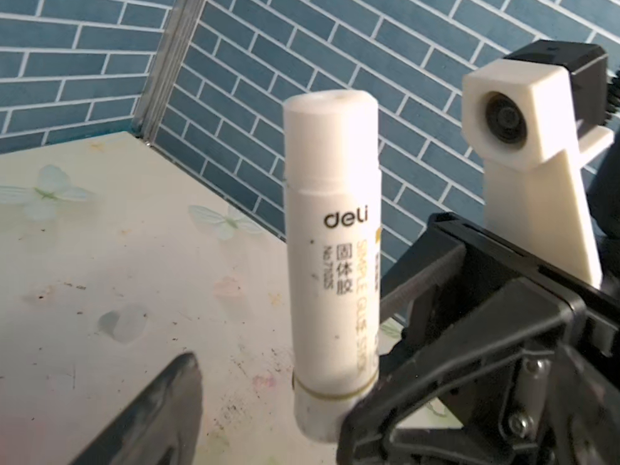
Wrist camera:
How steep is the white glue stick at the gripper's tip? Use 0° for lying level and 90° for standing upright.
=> 62°
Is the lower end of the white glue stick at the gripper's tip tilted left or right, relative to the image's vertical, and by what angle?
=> right by 1°
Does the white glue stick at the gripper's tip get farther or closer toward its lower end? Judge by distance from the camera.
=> farther
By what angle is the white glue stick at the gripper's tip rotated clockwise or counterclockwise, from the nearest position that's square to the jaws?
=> 0°
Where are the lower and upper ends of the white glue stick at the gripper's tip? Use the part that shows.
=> 337,441 and 329,90
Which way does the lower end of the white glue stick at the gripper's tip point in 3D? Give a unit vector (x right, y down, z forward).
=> (0.05, 0.89, 0.44)
